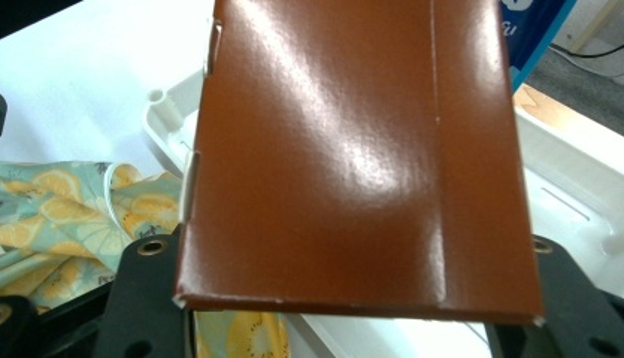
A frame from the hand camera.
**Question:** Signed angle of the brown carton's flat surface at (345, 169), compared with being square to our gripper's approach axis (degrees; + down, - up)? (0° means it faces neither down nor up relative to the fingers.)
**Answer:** -31

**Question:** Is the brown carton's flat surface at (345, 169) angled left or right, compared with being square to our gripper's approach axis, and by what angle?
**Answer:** 3° left

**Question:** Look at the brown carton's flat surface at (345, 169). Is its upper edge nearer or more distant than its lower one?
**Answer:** More distant

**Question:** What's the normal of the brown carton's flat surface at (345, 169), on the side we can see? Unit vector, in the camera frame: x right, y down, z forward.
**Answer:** (-0.03, -0.22, -0.97)

